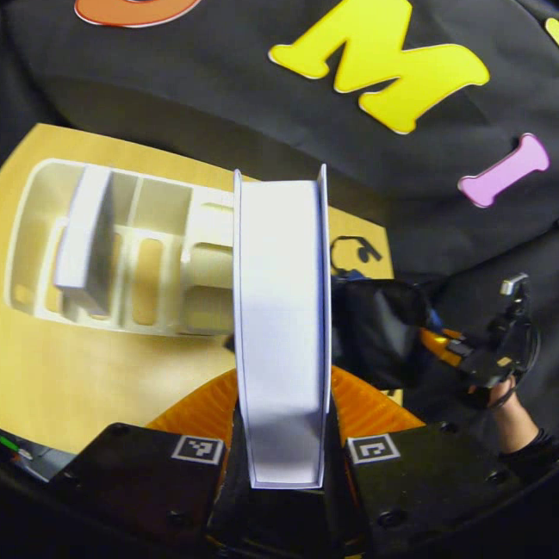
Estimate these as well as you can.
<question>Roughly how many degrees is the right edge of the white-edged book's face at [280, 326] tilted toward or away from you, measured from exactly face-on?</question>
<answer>1° away from me</answer>
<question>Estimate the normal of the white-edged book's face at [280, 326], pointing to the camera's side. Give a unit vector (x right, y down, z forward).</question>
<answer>(0.01, -0.03, -1.00)</answer>
